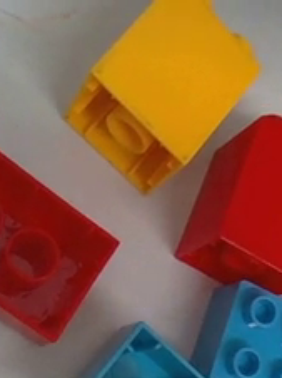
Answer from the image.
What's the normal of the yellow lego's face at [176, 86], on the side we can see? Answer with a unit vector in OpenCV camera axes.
x=0.32, y=-0.26, z=-0.91
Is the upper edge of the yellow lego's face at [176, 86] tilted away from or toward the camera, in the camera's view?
Away from the camera
